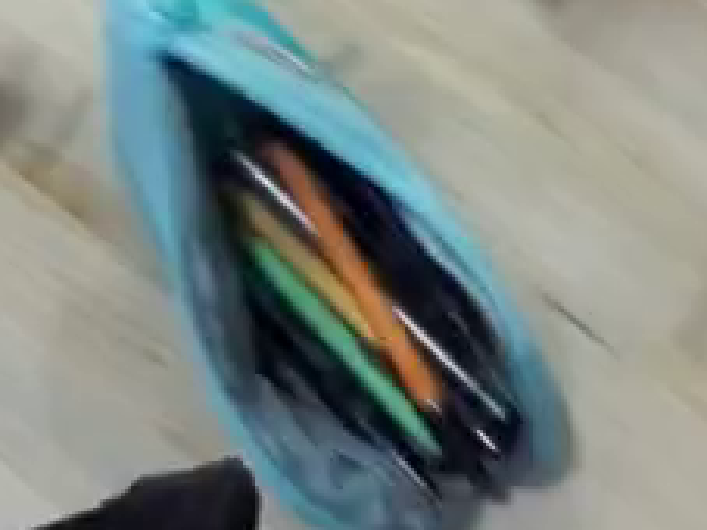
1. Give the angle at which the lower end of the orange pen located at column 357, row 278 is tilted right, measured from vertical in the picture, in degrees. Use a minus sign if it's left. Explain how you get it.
Ends: lower column 435, row 410; upper column 275, row 139
Result: 30
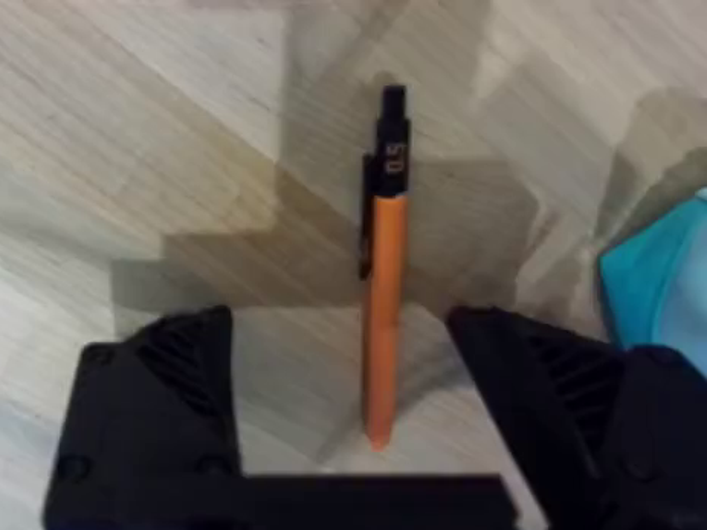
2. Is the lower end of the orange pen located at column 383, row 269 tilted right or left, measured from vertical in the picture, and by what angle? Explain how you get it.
Ends: lower column 376, row 449; upper column 390, row 86
Result: 2 degrees left
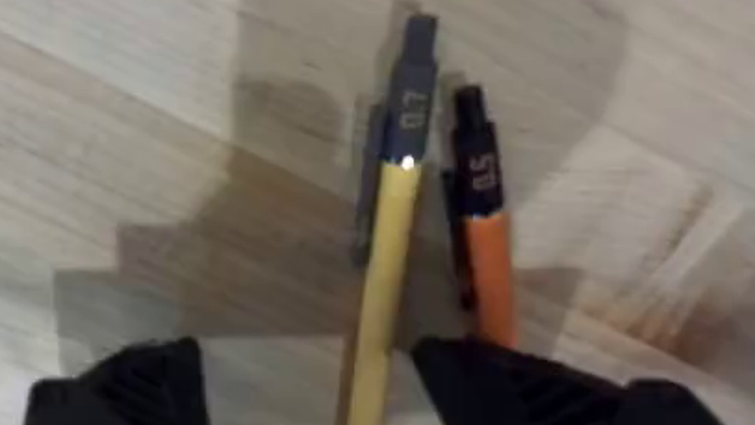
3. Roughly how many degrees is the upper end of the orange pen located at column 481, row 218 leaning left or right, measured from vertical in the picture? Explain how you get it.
Ends: upper column 465, row 86; lower column 496, row 347
Result: 7 degrees left
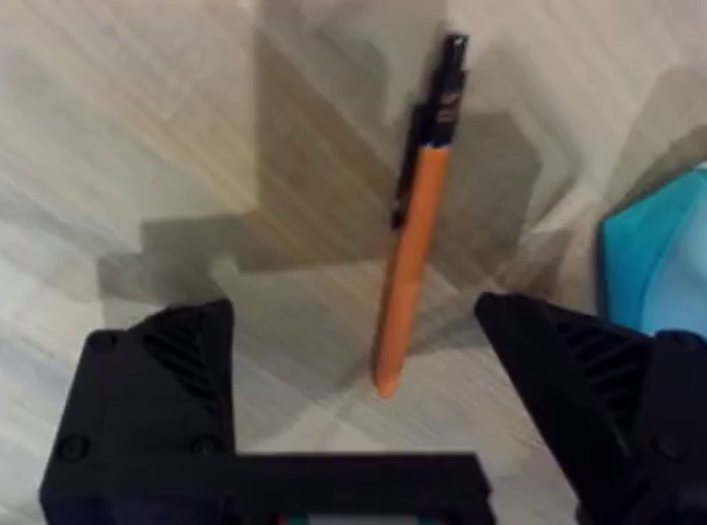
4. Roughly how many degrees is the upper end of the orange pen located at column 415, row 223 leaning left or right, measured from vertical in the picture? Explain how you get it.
Ends: upper column 451, row 33; lower column 382, row 397
Result: 11 degrees right
